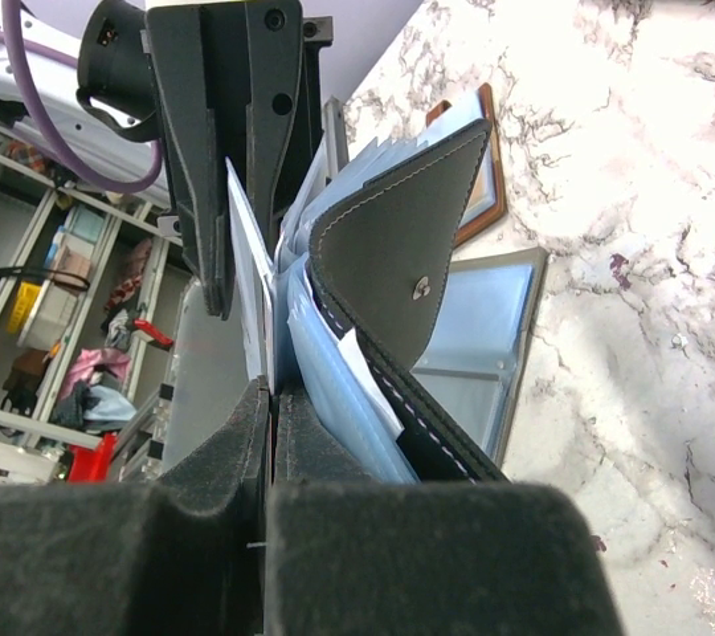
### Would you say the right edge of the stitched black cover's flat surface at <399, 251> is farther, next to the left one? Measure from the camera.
yes

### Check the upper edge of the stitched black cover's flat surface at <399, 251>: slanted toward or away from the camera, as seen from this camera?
toward

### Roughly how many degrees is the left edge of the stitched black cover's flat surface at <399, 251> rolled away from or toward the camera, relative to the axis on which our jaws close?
46 deg toward

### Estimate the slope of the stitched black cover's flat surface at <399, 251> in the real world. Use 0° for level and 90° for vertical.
59 deg

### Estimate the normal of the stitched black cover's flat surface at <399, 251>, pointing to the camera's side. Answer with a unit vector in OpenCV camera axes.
x=0.78, y=0.42, z=-0.47

